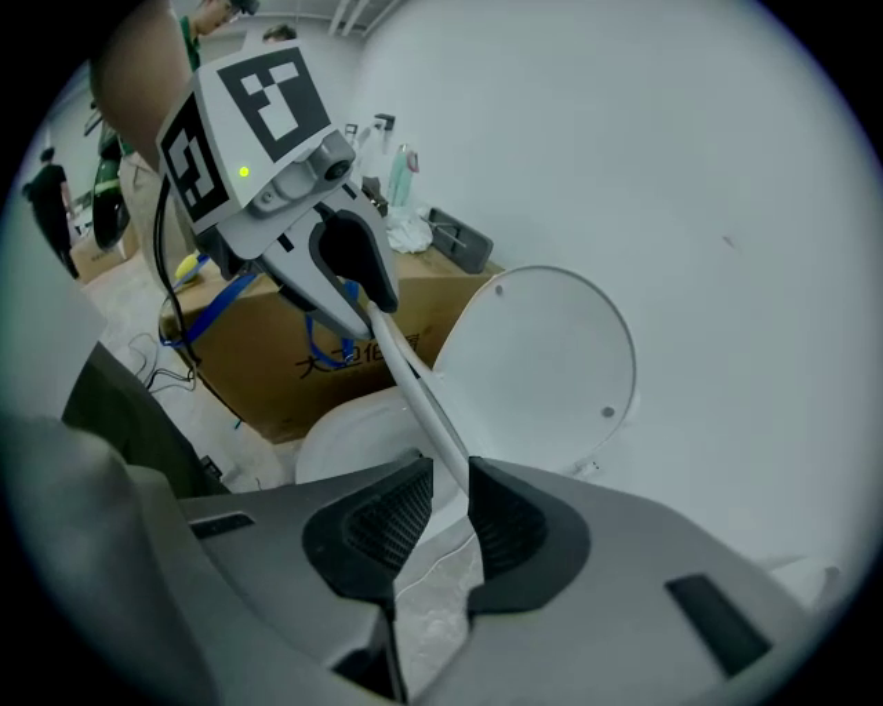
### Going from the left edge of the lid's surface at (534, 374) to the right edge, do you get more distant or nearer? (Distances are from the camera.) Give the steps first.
Normal (right, down, forward): x=-0.78, y=0.15, z=-0.61
Result: Nearer.

